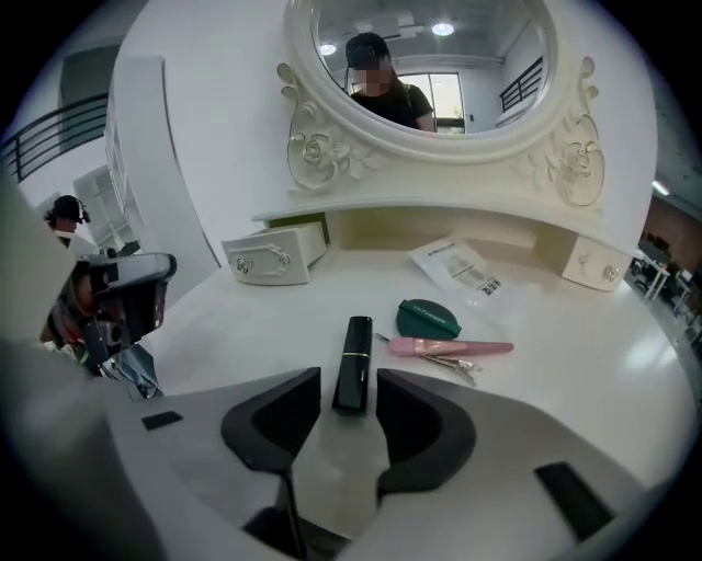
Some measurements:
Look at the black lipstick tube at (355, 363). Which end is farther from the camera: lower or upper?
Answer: upper
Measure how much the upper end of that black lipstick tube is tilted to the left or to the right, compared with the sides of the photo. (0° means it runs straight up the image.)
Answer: right by 7 degrees
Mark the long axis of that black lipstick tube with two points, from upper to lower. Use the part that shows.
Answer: (360, 315) and (348, 415)
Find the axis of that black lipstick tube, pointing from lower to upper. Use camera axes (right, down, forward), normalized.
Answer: x=0.13, y=-0.59, z=0.79
